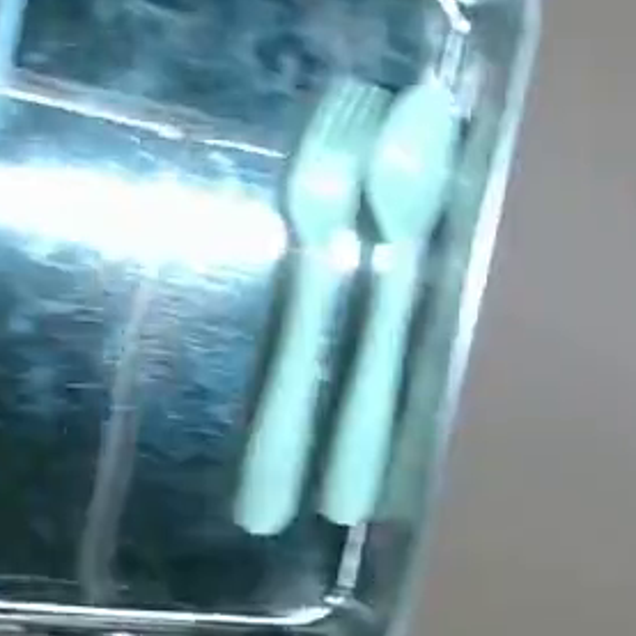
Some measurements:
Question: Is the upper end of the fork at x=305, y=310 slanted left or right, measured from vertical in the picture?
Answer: right

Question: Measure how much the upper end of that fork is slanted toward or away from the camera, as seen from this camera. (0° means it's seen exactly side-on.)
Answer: 1° toward

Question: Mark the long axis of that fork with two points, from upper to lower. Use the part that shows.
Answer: x=347, y=78 and x=263, y=536

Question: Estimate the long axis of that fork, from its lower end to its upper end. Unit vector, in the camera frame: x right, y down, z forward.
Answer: (0.17, -0.98, -0.02)

